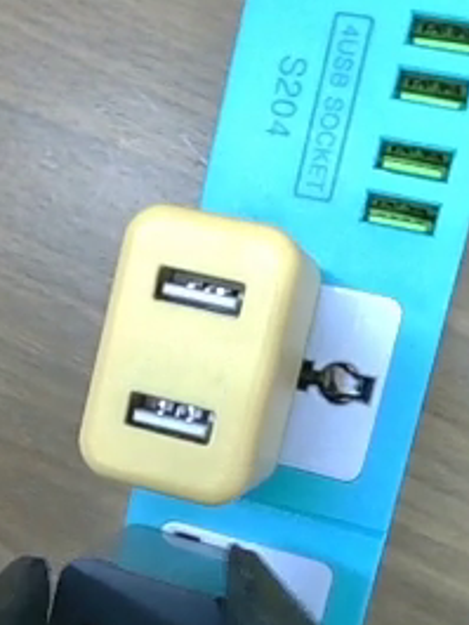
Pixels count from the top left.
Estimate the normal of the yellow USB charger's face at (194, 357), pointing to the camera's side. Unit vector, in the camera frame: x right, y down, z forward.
(-0.14, -0.08, -0.99)

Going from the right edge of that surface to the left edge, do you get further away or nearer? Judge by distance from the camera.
further away

